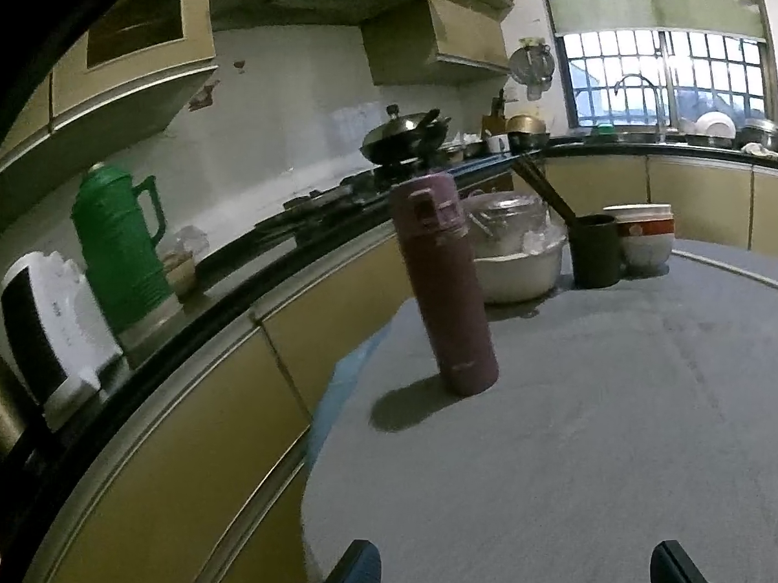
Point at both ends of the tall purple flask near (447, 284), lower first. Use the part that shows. (478, 392) and (417, 177)
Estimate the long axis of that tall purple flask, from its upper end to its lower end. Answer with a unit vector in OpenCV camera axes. [0.33, 0.88, 0.33]
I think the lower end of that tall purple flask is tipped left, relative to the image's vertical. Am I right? No
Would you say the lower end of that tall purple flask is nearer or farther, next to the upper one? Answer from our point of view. Farther
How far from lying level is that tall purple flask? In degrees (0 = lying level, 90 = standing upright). 88 degrees
